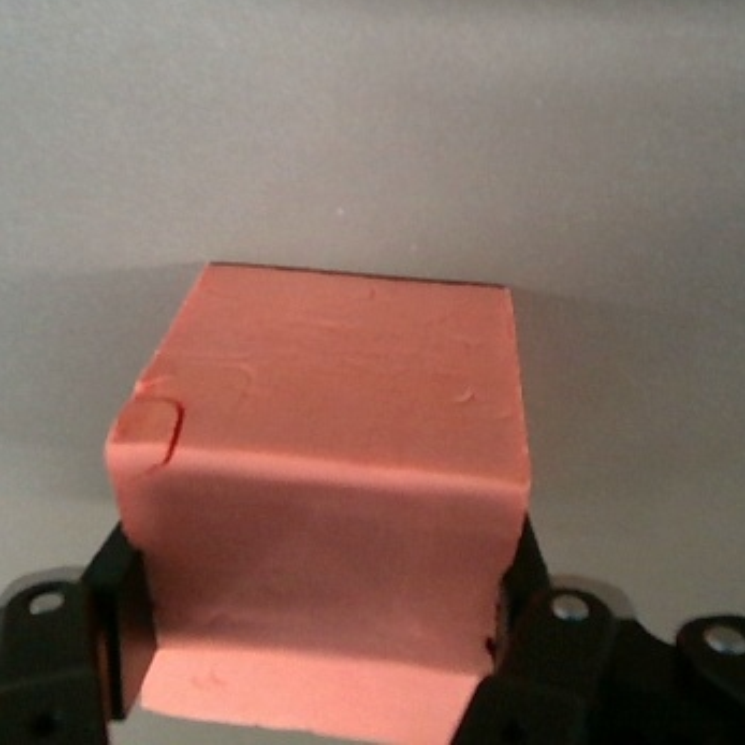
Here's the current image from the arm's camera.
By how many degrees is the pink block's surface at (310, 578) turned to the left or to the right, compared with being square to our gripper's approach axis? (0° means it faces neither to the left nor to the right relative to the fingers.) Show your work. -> Normal (right, down, forward): (-0.10, 0.57, -0.81)
Fingers: (0.01, -0.24, 0.97)
Result: left by 6 degrees
